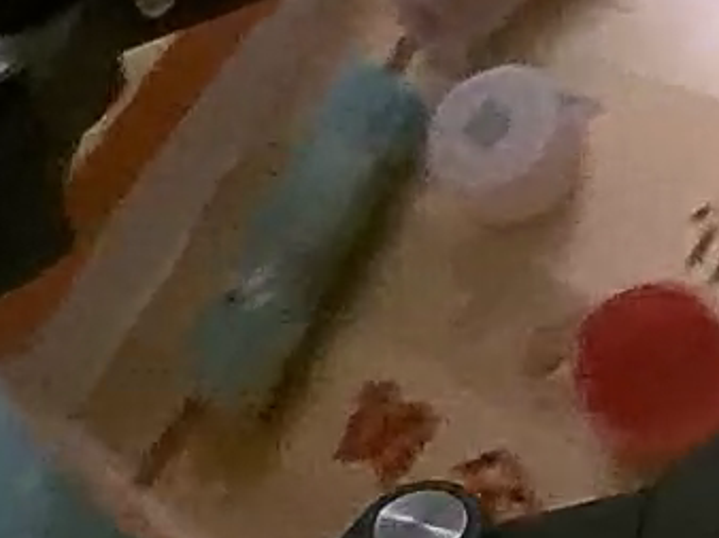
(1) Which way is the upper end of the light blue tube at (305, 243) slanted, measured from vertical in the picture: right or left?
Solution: right
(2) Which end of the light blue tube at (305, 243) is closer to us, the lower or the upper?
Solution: the lower end
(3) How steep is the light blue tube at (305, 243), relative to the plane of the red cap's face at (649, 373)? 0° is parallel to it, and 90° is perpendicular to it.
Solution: 9 degrees
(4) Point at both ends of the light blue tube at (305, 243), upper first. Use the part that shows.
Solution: (402, 69) and (218, 420)
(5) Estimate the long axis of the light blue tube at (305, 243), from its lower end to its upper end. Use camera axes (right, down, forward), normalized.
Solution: x=0.50, y=-0.85, z=0.15
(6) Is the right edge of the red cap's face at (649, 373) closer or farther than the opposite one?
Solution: closer
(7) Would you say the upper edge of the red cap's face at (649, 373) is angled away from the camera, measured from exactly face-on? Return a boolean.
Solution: true
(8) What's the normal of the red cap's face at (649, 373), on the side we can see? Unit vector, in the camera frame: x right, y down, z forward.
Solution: x=-0.59, y=-0.30, z=-0.75
